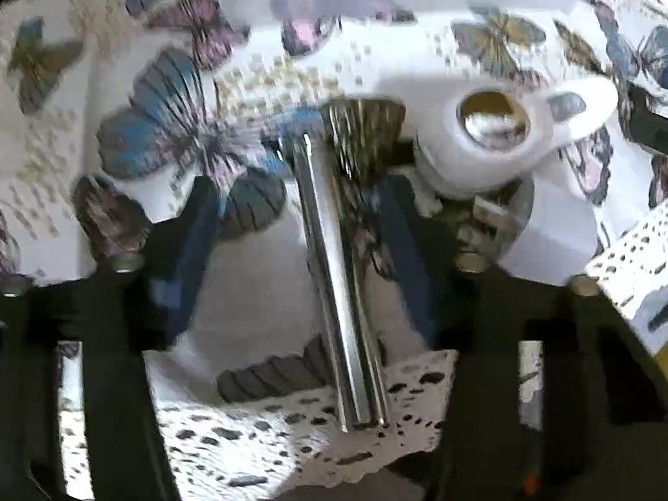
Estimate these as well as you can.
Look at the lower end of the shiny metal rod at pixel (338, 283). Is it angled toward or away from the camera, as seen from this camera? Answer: Toward.
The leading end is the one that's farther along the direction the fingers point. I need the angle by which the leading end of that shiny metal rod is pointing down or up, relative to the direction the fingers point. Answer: Up by 33 degrees.
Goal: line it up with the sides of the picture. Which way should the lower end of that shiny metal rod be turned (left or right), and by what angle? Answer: Turn it left by 12 degrees.
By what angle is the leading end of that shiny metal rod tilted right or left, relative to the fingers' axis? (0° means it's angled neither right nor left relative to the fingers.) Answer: Left by 11 degrees.
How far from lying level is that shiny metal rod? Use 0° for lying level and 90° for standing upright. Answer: 1 degree.
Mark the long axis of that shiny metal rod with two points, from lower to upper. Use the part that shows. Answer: (369, 429) and (306, 134)
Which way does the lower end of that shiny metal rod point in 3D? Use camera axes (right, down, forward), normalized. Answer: x=0.20, y=0.94, z=-0.28
